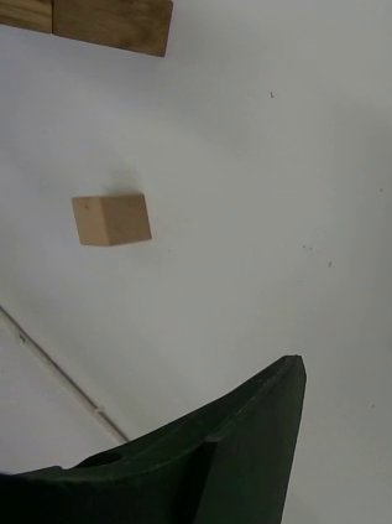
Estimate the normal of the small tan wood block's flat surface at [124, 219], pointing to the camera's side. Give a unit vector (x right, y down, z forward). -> [0.64, 0.04, -0.76]
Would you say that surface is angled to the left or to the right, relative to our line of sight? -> right
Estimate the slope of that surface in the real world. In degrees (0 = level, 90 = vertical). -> 89 deg
